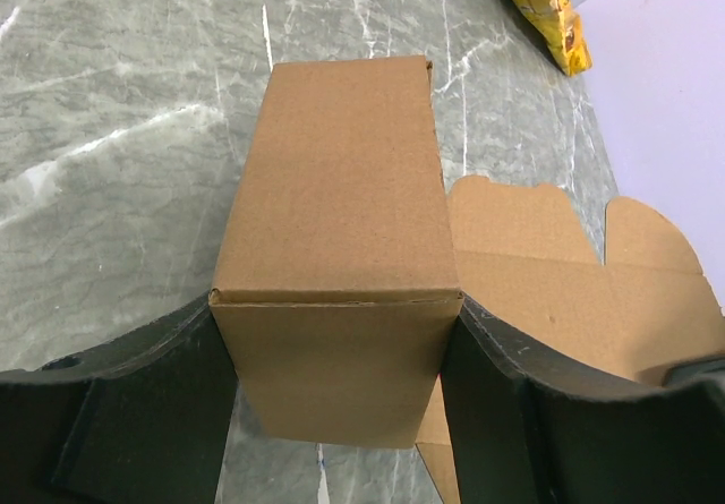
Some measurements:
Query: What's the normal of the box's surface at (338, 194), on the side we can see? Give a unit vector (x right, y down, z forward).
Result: [-0.02, -0.62, -0.78]
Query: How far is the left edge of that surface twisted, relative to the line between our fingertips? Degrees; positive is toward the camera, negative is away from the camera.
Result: -1
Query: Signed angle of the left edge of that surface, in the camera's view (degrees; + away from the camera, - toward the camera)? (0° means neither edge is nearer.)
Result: 5
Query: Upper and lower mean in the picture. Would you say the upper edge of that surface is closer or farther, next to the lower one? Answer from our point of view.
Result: Farther
